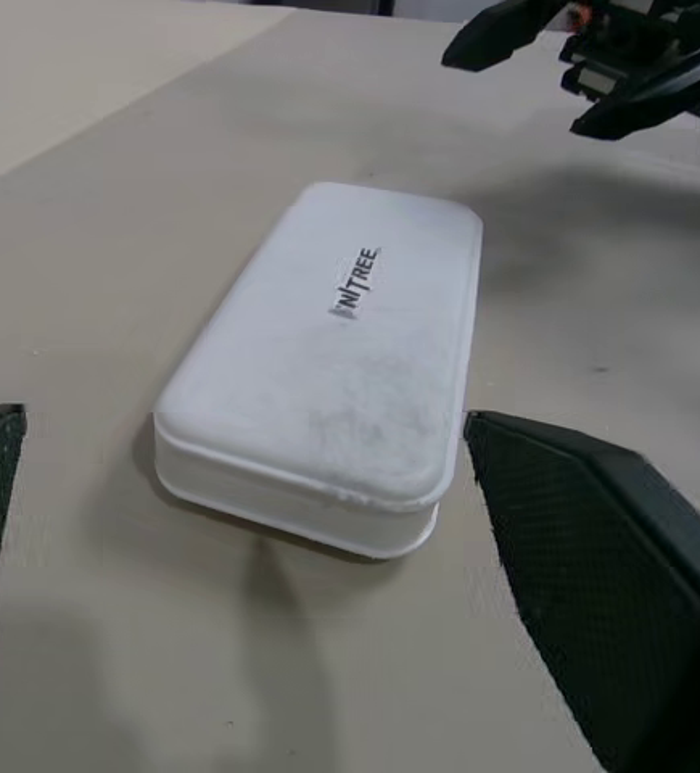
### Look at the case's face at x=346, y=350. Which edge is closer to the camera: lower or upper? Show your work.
Normal (right, down, forward): x=0.15, y=-0.78, z=-0.60
Result: The lower edge.

